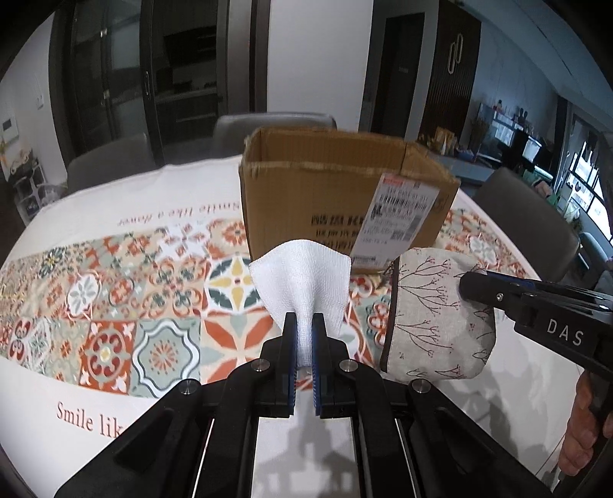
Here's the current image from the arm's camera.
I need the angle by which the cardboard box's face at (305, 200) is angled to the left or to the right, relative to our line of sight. To the right by 4°.
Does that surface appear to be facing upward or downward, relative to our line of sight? Downward.
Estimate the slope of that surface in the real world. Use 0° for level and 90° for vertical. 90°.
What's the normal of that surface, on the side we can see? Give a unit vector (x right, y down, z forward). [0.06, 0.68, -0.73]
